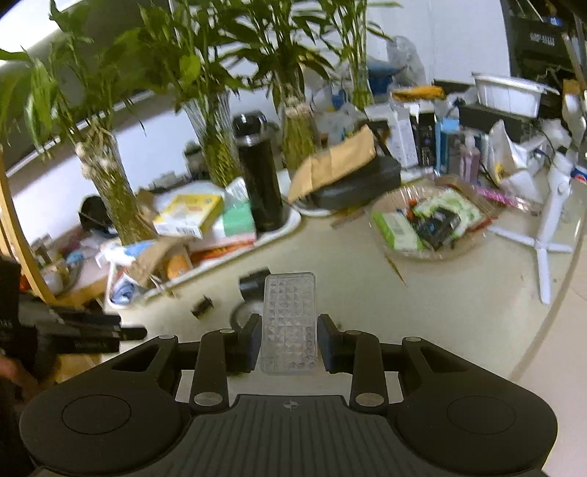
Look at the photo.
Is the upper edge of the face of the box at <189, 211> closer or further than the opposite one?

further

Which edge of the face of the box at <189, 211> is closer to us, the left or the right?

the right edge

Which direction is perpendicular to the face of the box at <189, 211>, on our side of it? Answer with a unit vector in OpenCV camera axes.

(-0.08, -0.74, -0.67)

